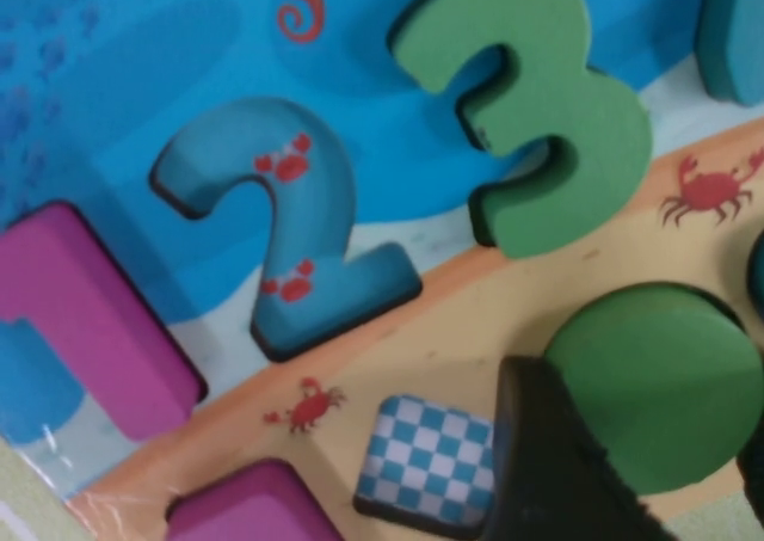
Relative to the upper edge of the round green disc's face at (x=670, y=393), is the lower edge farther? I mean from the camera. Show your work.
Normal (right, down, forward): [-0.01, 0.35, -0.94]
Result: yes
